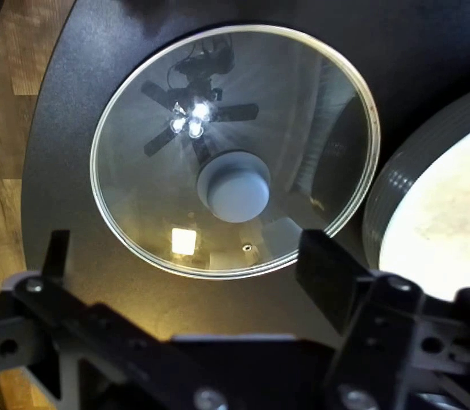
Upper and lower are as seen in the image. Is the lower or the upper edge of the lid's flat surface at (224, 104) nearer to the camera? the upper edge
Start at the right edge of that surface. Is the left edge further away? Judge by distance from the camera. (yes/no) no
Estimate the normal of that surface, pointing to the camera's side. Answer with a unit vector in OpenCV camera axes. (0.15, 0.53, -0.84)
